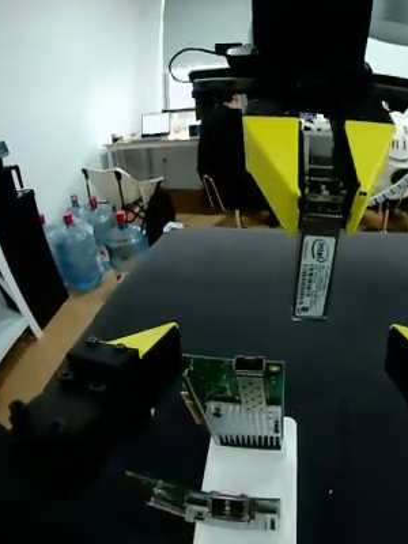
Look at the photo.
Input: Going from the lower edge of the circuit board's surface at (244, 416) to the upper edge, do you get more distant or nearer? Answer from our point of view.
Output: nearer
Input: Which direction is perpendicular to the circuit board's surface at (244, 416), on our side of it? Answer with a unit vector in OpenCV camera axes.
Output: x=-0.17, y=0.54, z=-0.82
